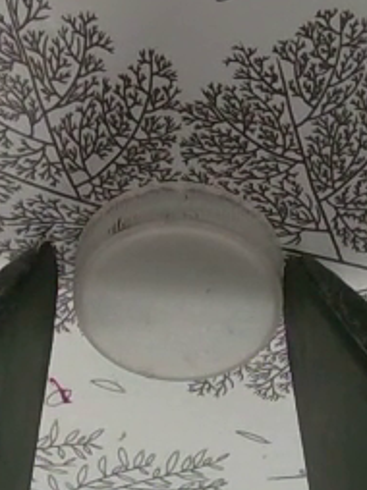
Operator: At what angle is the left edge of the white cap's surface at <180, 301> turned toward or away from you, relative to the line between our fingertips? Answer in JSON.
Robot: {"direction": "none", "degrees": 0}
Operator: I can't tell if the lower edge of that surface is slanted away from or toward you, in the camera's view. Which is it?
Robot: Away
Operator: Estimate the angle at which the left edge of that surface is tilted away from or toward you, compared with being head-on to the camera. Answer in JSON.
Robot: {"direction": "none", "degrees": 0}
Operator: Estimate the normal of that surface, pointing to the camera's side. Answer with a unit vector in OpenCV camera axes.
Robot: [0.00, 0.58, -0.82]
